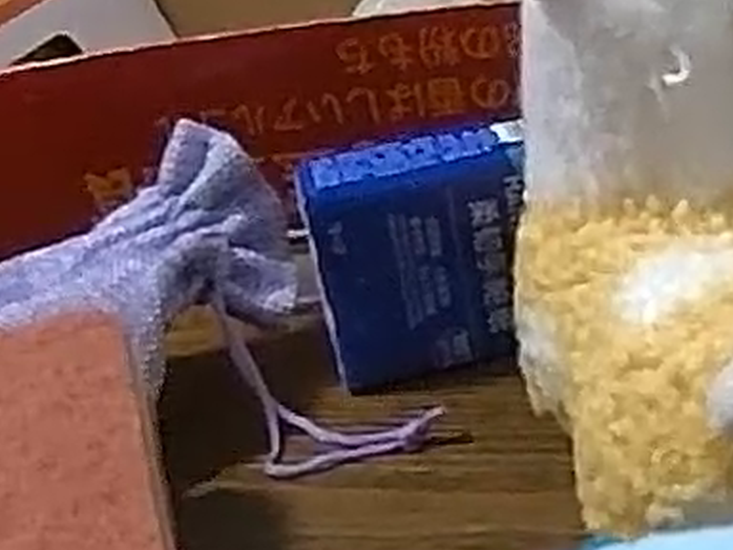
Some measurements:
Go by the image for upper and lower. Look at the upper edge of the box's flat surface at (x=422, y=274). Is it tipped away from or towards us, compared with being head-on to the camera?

towards

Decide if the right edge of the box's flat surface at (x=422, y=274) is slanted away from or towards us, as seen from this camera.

away

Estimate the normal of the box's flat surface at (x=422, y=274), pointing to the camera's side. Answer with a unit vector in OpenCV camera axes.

x=0.13, y=0.43, z=-0.89

